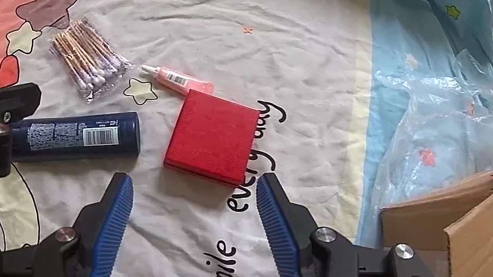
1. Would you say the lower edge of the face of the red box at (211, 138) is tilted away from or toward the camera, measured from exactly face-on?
toward
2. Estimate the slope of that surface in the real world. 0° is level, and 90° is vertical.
2 degrees
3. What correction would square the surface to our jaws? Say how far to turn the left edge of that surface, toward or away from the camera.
turn it away from the camera by 4 degrees
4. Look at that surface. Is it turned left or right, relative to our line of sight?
right
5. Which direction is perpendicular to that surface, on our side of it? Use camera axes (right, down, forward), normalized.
(0.25, -0.24, -0.94)
